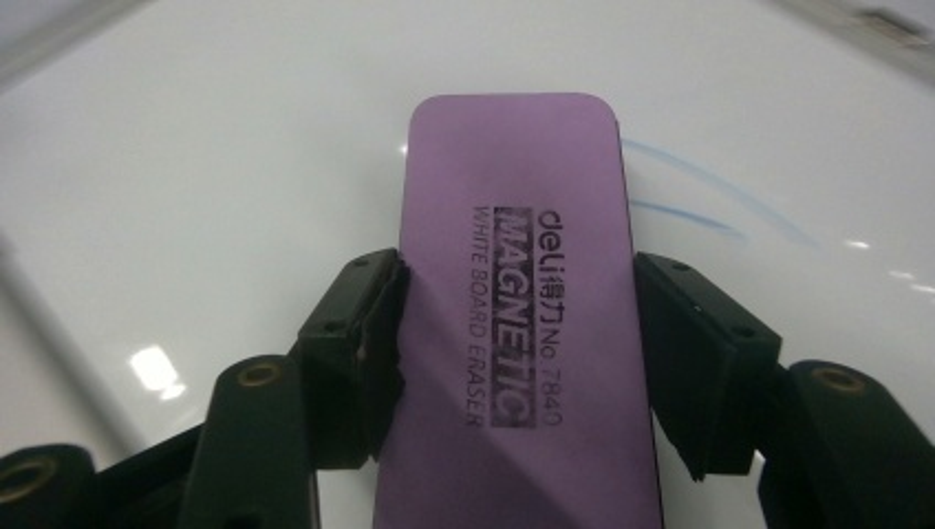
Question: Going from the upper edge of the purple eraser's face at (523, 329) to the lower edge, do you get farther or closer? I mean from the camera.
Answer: Closer.

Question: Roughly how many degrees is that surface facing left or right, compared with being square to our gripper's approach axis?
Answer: 4 deg left.

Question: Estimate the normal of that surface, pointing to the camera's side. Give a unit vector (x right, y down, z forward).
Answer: x=-0.05, y=-0.37, z=-0.93

